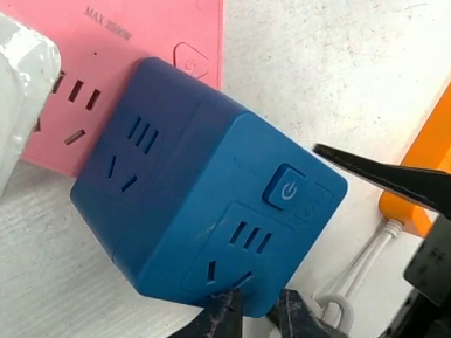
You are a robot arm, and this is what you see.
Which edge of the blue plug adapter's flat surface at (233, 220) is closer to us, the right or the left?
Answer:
the left edge
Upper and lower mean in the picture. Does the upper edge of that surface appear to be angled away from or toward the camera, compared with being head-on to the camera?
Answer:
toward the camera
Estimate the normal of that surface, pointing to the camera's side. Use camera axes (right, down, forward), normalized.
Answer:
[0.46, 0.32, -0.83]
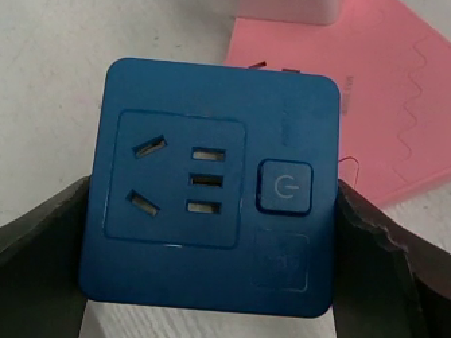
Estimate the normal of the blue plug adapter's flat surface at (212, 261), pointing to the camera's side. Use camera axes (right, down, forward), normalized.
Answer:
[0.02, -0.20, -0.98]
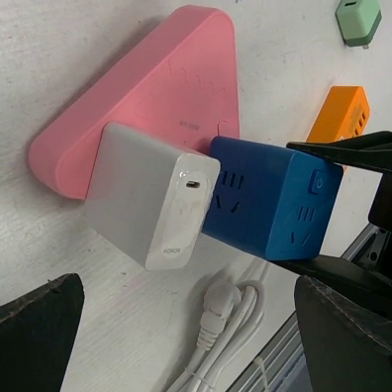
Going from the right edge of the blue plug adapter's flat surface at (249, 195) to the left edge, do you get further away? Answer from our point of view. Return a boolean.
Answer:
true
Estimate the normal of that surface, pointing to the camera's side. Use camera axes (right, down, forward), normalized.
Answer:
[-0.68, -0.08, -0.73]
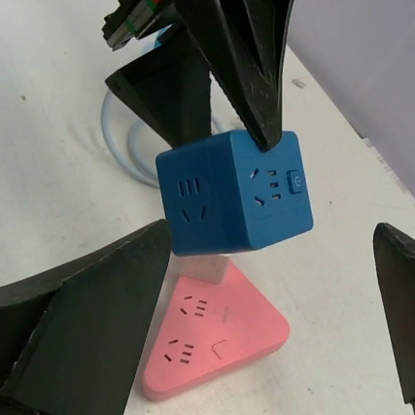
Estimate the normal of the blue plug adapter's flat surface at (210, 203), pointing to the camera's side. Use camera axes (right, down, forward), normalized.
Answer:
[-0.67, 0.12, -0.74]
